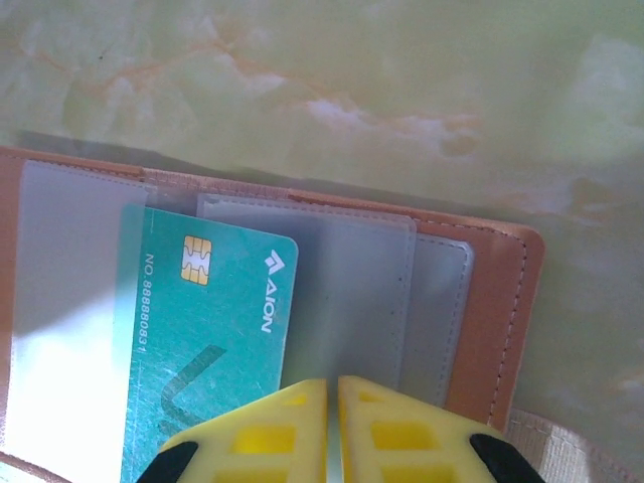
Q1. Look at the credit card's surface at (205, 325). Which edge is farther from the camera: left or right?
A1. the left edge

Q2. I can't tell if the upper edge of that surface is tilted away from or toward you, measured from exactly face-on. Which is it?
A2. toward me

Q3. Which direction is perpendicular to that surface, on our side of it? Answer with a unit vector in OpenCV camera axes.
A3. (-0.32, 0.07, -0.95)

